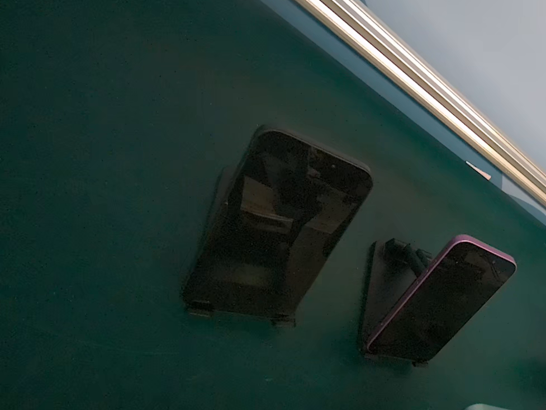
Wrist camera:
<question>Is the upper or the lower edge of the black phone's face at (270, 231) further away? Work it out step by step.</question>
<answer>Normal (right, down, forward): (-0.05, 0.61, -0.79)
Result: the lower edge</answer>
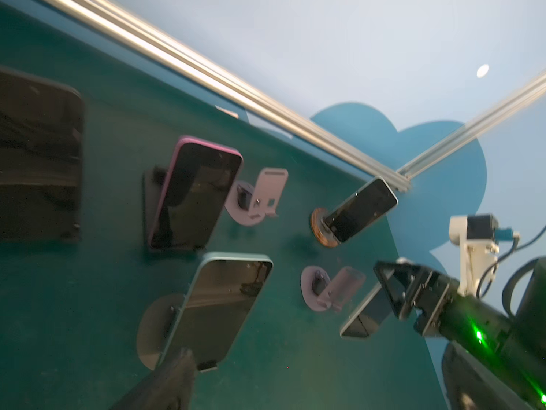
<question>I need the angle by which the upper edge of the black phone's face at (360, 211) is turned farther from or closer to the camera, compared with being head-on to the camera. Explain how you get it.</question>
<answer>Normal (right, down, forward): (-0.23, 0.40, -0.89)
Result: closer to the camera by 25 degrees</answer>
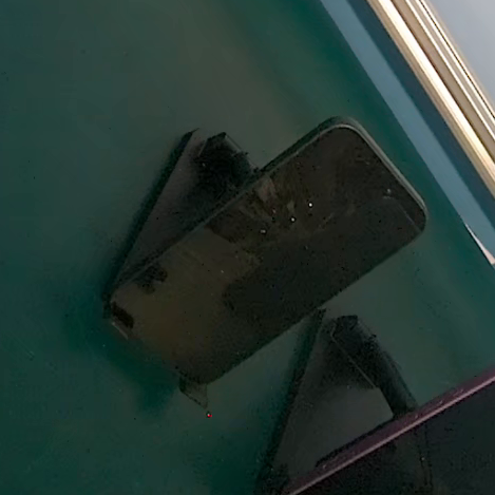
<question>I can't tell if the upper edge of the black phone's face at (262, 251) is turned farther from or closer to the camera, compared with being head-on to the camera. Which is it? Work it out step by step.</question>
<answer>Normal (right, down, forward): (-0.04, 0.64, -0.77)
Result: closer to the camera</answer>
